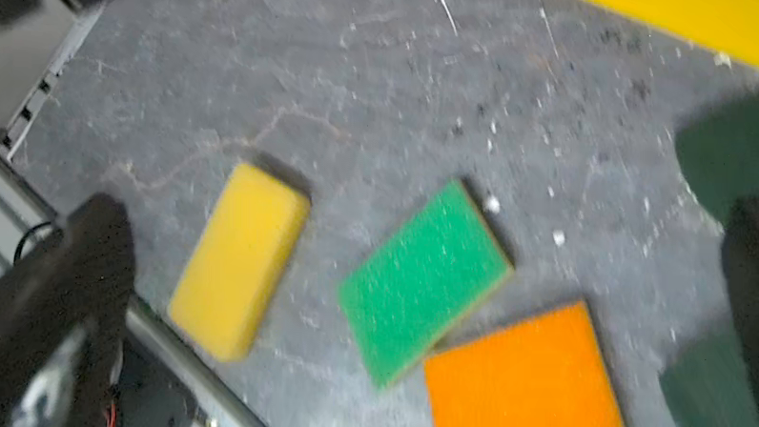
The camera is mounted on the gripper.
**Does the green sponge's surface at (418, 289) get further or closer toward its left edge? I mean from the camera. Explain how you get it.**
Normal (right, down, forward): [-0.41, -0.11, -0.91]
Result: further

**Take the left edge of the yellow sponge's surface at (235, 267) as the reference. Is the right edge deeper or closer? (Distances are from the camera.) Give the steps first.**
Normal (right, down, forward): [-0.38, -0.10, -0.92]
Result: closer

